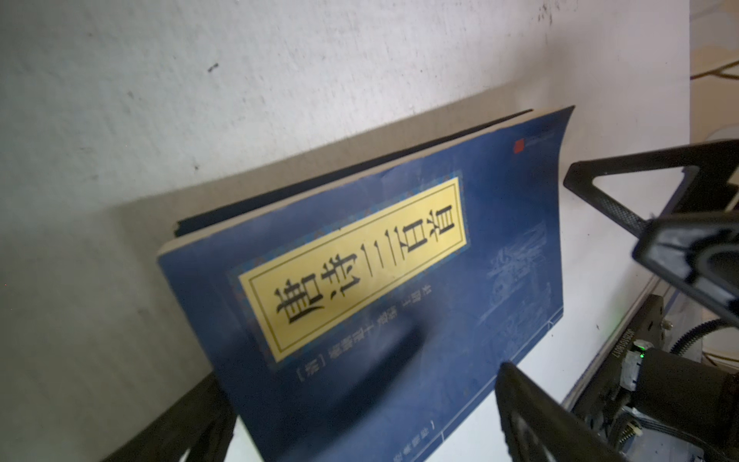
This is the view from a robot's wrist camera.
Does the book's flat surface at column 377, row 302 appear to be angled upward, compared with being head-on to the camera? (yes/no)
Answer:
No
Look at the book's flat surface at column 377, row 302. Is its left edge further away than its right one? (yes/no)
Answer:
No
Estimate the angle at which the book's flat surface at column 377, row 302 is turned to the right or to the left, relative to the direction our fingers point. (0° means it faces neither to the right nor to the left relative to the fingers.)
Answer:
30 degrees to the right
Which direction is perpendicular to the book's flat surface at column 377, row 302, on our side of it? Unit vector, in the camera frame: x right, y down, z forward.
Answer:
x=0.49, y=0.14, z=-0.86
